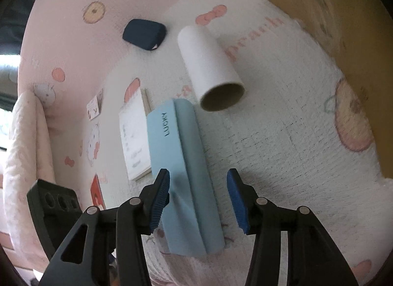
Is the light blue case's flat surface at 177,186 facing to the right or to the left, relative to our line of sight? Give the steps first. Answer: Normal (right, down, forward): (-0.58, -0.13, -0.81)
Result: Left
